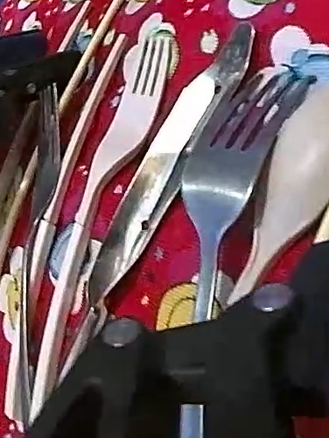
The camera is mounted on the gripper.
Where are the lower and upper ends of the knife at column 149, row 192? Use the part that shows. column 71, row 369 and column 249, row 24
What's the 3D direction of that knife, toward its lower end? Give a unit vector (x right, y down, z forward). (-0.49, 0.87, 0.08)
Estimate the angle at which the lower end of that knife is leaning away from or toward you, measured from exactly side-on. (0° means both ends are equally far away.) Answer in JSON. {"direction": "away", "degrees": 4}
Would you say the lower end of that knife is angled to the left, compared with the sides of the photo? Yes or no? yes
